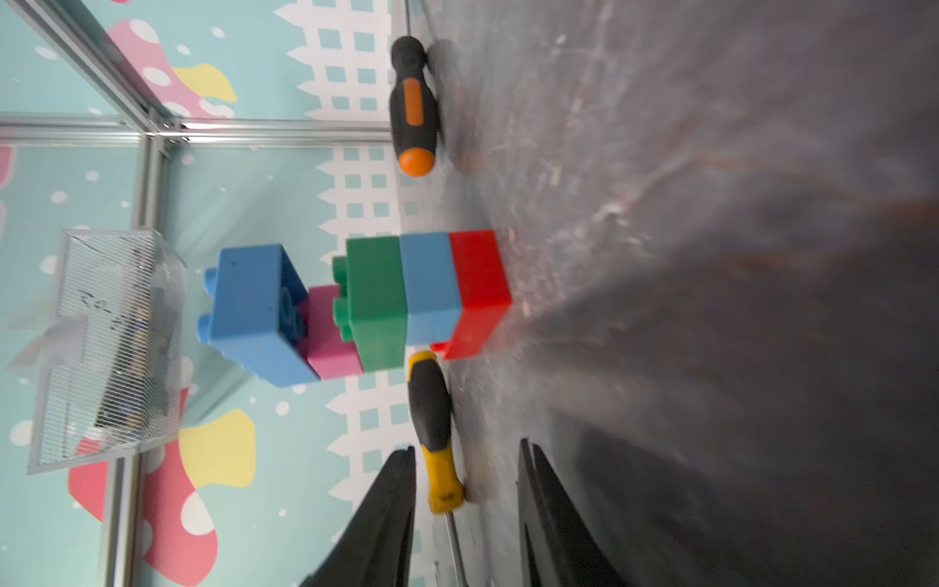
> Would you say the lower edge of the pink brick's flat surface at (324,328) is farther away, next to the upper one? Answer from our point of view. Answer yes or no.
No.
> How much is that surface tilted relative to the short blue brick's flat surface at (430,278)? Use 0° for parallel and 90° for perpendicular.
4°.
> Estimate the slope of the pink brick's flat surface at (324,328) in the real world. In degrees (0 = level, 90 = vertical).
88°.
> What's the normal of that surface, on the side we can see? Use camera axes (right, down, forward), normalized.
[0.18, -0.37, -0.91]
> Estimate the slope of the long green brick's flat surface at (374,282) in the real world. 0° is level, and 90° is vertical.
88°.
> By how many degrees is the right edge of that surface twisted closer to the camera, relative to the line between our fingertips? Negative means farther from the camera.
-9
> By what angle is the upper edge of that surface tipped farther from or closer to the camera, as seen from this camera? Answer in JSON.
{"direction": "farther", "degrees": 26}
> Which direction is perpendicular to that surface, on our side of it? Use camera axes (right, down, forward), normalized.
[0.17, -0.41, -0.90]
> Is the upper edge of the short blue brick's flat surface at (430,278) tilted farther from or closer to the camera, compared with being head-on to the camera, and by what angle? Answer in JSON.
{"direction": "farther", "degrees": 27}
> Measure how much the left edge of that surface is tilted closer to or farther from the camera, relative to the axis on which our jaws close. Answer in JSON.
{"direction": "closer", "degrees": 11}
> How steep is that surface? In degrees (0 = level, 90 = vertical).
90°.
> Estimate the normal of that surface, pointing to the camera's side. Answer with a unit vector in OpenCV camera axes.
[0.20, -0.42, -0.88]
